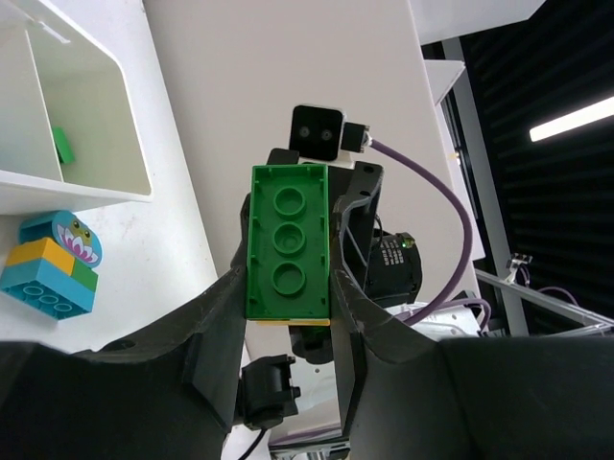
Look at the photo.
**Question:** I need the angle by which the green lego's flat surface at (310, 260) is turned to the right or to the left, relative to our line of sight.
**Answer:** To the left by 3°.

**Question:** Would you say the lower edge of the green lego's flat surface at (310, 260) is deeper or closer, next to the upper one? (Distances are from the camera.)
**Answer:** Closer.

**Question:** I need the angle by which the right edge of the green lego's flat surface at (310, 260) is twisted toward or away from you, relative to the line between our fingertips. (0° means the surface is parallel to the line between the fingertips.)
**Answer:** Toward me by 3°.

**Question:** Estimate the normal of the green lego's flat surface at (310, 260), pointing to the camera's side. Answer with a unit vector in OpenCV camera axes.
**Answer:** (-0.06, -0.48, -0.88)

